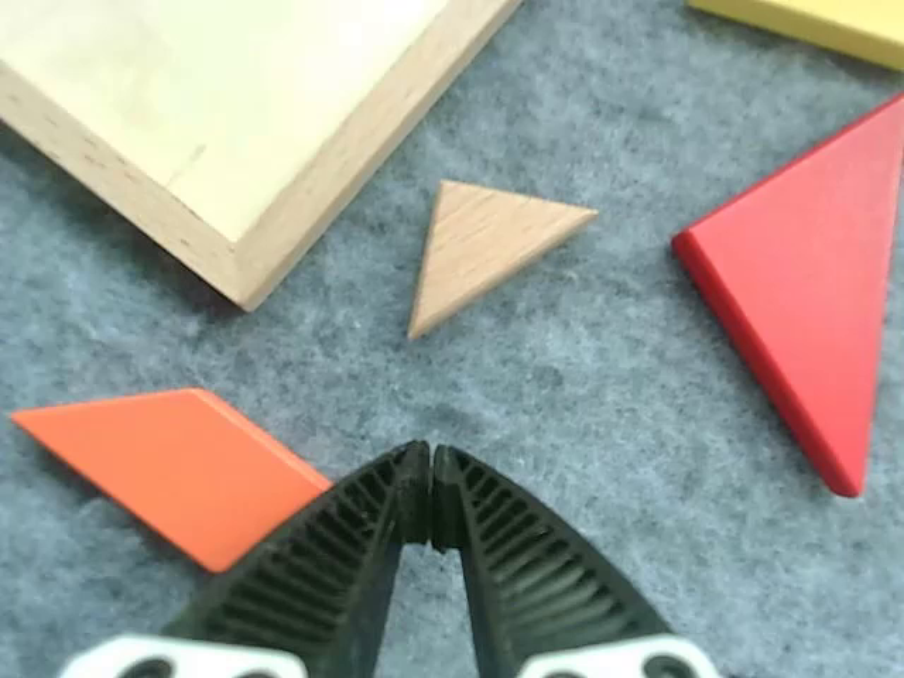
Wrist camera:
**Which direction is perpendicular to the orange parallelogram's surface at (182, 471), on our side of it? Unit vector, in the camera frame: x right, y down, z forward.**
[0.10, -0.13, -0.99]

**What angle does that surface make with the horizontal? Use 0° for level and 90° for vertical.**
1°

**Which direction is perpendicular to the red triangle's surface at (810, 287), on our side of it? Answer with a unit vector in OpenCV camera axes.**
[0.12, -0.14, -0.98]

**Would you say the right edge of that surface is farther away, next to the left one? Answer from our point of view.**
yes

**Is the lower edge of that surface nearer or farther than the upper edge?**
nearer

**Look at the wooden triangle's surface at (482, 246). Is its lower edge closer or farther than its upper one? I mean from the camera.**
closer

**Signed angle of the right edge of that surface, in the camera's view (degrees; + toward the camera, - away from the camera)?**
-6

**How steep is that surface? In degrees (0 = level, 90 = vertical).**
2°

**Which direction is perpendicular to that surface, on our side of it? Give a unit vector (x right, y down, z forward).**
[0.06, -0.13, -0.99]

